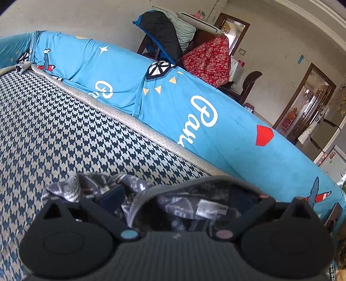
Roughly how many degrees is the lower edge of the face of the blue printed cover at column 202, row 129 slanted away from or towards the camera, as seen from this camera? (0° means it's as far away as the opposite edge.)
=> 6° away
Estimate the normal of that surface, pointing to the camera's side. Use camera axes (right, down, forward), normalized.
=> x=-0.18, y=0.17, z=-0.97
